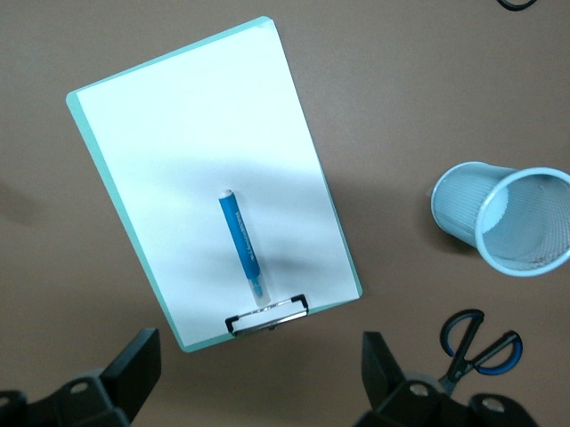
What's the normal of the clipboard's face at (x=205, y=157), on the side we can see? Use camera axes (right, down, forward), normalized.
[-0.02, 0.20, -0.98]
